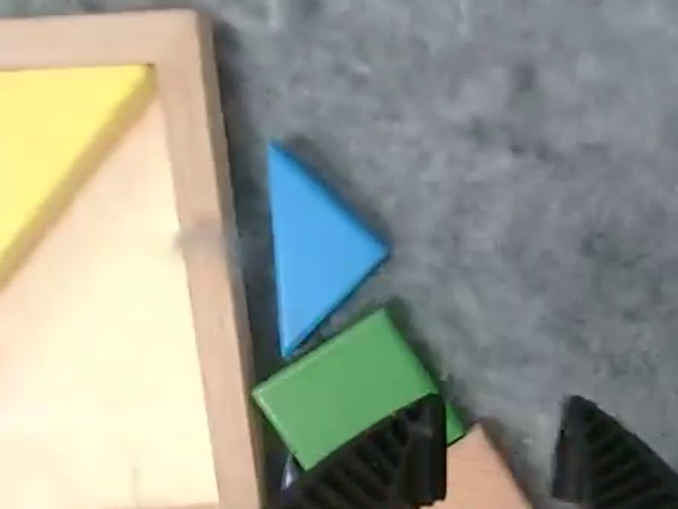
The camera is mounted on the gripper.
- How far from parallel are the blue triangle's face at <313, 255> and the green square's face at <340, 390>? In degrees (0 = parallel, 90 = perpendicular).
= 2°.
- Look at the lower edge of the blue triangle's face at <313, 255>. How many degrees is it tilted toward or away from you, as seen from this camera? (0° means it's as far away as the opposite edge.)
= 5° away from me.
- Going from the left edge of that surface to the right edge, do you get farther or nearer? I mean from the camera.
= Nearer.
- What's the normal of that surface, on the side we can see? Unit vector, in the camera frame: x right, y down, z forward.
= [-0.20, 0.09, -0.98]
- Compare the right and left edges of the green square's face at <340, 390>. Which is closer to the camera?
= The right edge.
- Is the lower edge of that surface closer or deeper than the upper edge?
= Deeper.
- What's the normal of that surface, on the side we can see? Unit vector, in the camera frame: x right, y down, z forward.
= [-0.17, 0.08, -0.98]
